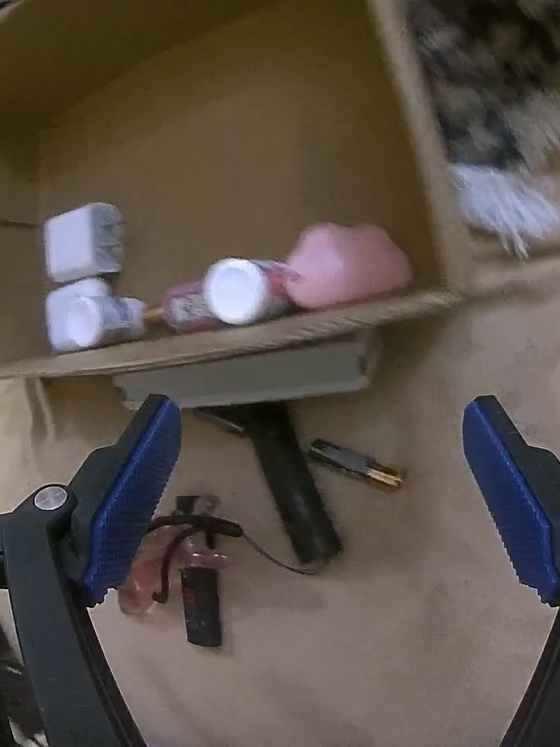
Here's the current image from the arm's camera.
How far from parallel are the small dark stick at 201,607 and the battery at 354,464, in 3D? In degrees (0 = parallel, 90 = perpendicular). 65 degrees
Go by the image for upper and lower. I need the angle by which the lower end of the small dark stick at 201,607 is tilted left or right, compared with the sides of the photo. Right by 6 degrees
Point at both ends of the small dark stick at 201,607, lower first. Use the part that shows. 206,648 and 197,566
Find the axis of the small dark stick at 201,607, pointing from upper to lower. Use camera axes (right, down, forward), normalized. x=0.04, y=0.98, z=-0.18
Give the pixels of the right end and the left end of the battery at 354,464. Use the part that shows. 402,483 and 306,445
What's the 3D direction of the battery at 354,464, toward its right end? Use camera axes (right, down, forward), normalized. x=0.81, y=0.30, z=-0.51
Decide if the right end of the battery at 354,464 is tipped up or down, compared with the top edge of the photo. Down
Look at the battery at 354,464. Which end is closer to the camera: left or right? The right end
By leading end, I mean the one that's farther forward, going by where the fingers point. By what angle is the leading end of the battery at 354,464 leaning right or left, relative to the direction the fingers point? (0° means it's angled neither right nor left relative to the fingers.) Left by 59 degrees
